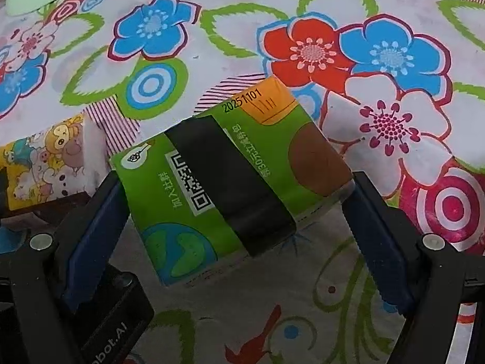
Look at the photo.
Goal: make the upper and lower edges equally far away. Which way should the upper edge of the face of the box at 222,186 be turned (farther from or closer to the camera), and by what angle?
Turn it closer to the camera by 19 degrees.

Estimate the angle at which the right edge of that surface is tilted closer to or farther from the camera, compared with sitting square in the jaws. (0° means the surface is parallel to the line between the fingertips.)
Closer to the camera by 3 degrees.

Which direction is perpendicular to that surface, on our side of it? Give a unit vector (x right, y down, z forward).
(-0.02, -0.33, -0.94)

